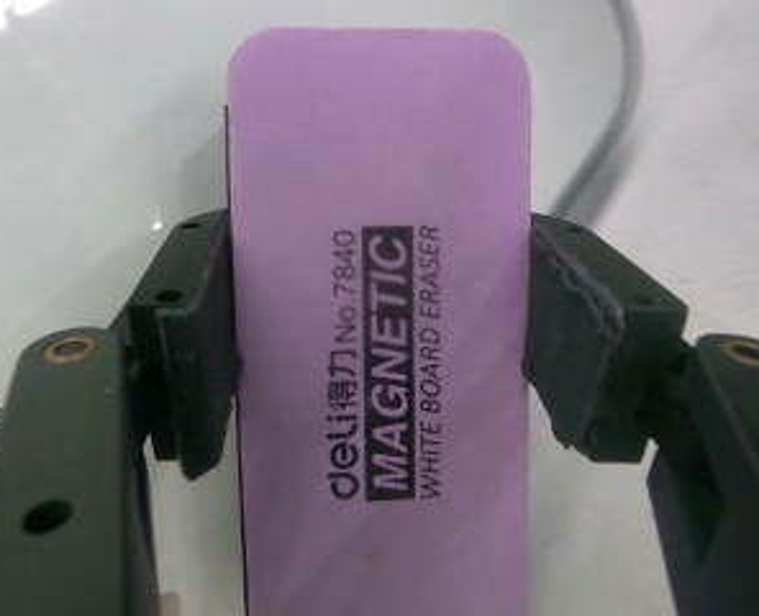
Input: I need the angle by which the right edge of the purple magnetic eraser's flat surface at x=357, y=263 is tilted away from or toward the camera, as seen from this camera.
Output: 7 degrees away
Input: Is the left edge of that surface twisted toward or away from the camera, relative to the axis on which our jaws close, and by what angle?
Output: 6 degrees toward
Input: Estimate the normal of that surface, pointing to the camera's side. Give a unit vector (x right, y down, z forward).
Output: x=0.17, y=0.10, z=-0.98
